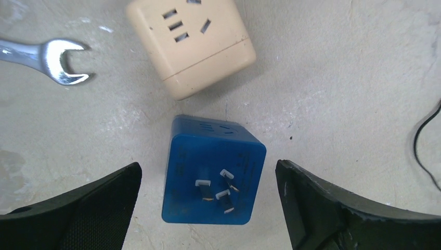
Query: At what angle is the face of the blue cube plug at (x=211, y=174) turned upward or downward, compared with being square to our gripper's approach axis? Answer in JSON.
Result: {"direction": "up", "degrees": 33}
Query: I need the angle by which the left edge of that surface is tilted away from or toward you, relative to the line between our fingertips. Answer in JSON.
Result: {"direction": "toward", "degrees": 9}
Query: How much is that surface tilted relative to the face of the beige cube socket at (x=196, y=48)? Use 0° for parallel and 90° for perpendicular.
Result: 2 degrees
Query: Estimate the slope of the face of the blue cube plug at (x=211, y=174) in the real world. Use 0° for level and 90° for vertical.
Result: 2 degrees
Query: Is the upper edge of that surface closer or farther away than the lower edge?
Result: closer
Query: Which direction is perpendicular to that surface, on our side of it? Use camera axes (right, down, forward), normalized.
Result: [0.16, 0.25, -0.96]
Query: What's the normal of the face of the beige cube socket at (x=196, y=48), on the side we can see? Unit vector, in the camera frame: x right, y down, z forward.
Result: [0.13, 0.23, -0.96]
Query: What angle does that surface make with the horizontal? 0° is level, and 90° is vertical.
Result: 0 degrees
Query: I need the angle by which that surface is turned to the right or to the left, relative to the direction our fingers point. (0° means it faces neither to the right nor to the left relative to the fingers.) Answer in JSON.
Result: {"direction": "right", "degrees": 9}
